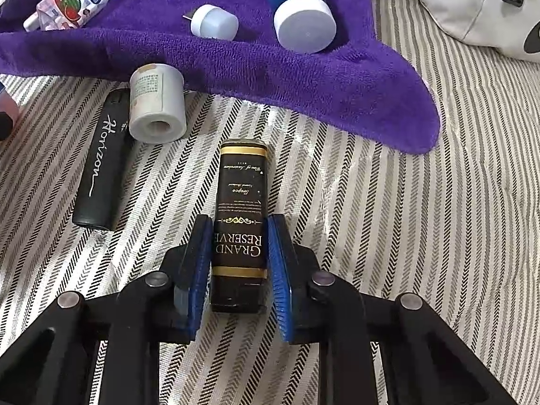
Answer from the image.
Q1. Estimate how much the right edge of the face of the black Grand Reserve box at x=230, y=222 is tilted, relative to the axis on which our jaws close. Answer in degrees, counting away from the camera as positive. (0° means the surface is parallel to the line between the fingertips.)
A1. -1

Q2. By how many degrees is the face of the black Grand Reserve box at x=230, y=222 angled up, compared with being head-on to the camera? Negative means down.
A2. 11

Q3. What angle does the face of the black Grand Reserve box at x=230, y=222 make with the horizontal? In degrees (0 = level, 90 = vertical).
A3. 3 degrees

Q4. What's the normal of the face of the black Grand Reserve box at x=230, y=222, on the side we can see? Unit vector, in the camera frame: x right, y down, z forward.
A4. [0.07, -0.26, -0.96]

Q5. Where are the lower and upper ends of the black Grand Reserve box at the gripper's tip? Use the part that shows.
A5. x=238, y=313 and x=243, y=139

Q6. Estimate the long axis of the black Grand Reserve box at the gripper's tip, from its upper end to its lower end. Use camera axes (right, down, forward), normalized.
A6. [0.00, 0.97, -0.26]

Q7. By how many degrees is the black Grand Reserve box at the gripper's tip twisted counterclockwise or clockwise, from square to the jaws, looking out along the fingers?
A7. clockwise by 2 degrees

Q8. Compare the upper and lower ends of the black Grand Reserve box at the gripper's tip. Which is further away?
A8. upper

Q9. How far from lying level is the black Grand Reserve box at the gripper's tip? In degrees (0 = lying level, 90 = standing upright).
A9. 4 degrees

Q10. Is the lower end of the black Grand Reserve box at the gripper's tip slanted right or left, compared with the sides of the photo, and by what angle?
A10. left by 2 degrees

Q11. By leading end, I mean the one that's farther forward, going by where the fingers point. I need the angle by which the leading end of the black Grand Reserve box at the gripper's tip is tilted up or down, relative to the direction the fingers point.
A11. up by 50 degrees

